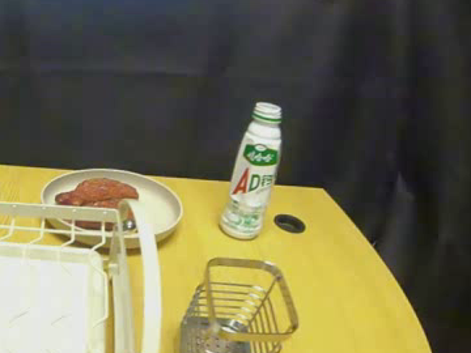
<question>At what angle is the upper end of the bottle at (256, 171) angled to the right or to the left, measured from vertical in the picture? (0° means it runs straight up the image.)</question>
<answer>14° to the right</answer>
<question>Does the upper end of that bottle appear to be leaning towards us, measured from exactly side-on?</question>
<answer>yes</answer>
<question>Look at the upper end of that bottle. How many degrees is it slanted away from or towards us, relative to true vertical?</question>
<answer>4° away from us</answer>
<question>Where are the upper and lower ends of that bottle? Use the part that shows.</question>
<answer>(268, 103) and (236, 238)</answer>
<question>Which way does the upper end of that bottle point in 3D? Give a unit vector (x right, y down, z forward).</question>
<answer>x=0.22, y=-0.93, z=-0.29</answer>
